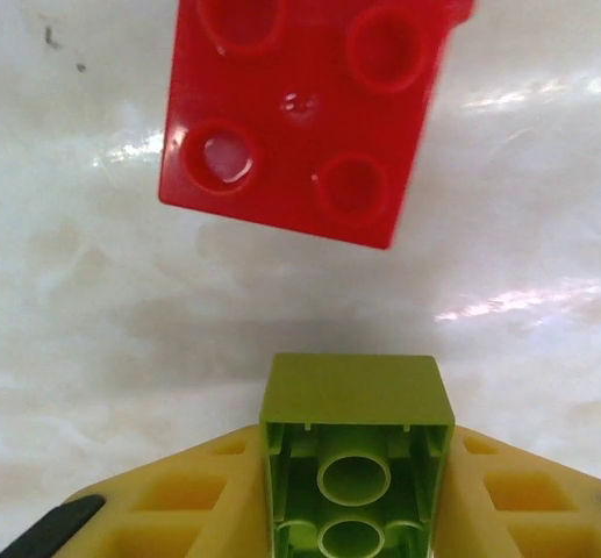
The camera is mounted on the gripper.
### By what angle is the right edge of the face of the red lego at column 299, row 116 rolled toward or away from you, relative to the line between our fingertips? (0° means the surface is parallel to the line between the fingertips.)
3° away

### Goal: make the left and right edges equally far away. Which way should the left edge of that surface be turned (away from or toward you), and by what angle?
turn it 3° toward me

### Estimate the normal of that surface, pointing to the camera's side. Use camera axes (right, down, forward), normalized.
x=-0.06, y=0.36, z=-0.93

